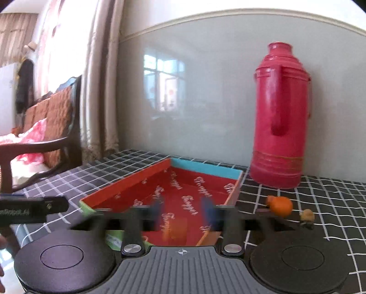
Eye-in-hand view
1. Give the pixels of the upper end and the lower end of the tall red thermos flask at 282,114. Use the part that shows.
281,42 and 270,186
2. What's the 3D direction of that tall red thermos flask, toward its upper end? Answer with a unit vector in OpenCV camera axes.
(0.00, -0.96, -0.27)
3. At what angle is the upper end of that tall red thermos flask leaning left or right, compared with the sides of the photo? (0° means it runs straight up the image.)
4° right.
